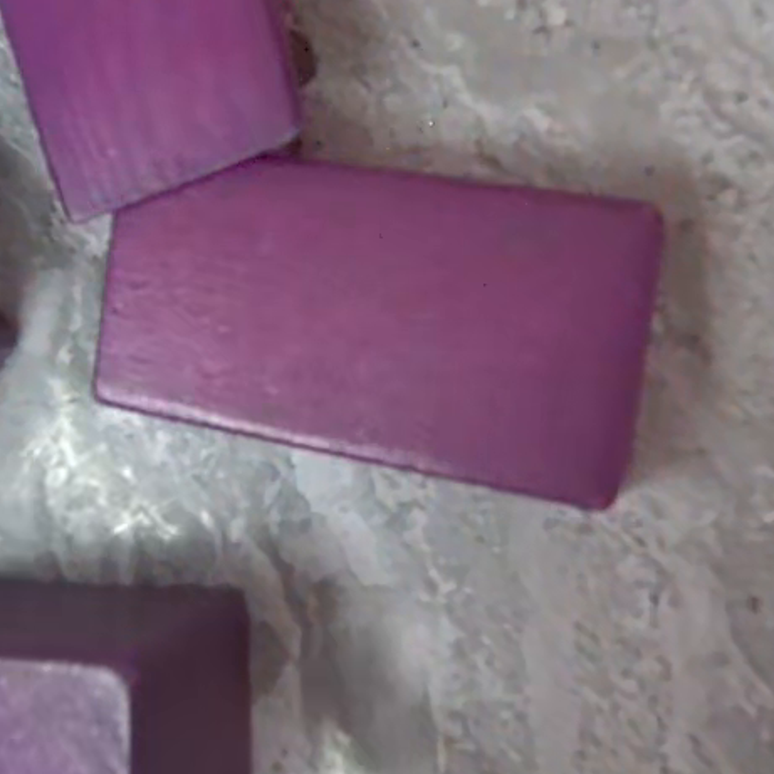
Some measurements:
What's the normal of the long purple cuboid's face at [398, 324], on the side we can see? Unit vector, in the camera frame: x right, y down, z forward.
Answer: [-0.27, 0.05, -0.96]
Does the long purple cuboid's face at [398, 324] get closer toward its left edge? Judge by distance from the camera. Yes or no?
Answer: No.
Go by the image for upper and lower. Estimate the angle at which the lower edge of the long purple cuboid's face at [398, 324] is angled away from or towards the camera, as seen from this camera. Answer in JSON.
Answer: {"direction": "none", "degrees": 0}
